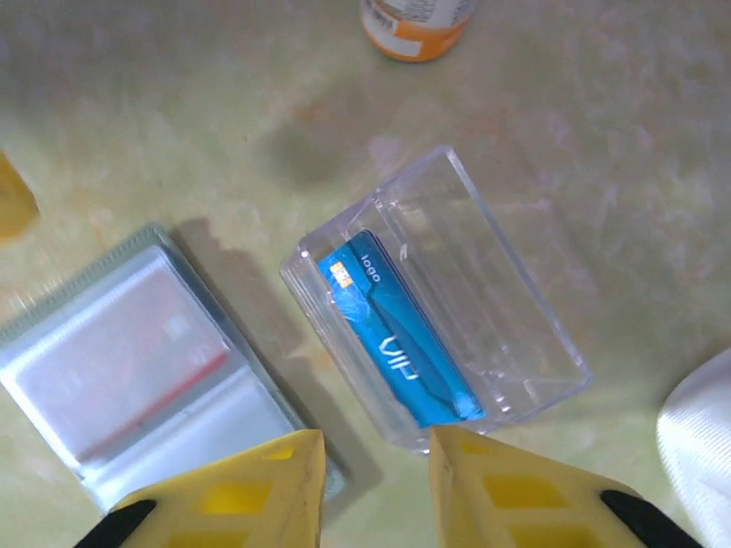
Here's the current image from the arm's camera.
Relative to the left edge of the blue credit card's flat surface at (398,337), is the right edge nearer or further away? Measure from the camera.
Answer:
nearer
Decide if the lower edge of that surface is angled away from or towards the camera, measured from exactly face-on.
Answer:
away
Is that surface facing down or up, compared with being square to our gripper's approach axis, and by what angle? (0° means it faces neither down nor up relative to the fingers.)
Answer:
0 degrees
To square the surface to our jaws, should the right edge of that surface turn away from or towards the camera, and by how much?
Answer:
turn it 35 degrees away from the camera
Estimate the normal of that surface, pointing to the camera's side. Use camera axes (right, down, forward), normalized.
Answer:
[-0.59, 0.36, -0.73]
